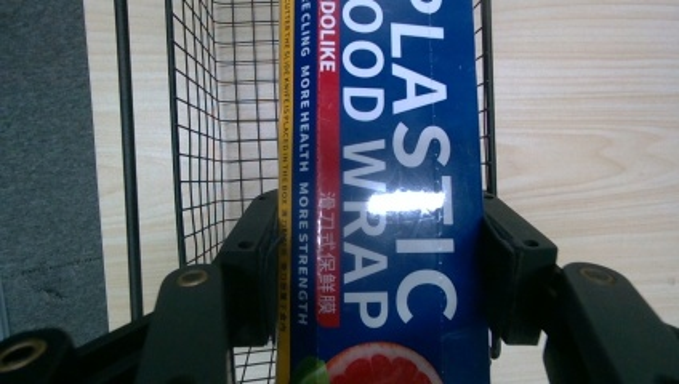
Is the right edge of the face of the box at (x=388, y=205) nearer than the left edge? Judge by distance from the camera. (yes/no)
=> No.
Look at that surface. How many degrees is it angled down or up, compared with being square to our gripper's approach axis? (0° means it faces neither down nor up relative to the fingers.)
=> 27° up.
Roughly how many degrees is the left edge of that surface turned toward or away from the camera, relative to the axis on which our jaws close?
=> 8° toward.
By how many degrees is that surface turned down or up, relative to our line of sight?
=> 7° up.
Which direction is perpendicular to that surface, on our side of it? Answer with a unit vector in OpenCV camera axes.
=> [0.13, -0.16, -0.98]
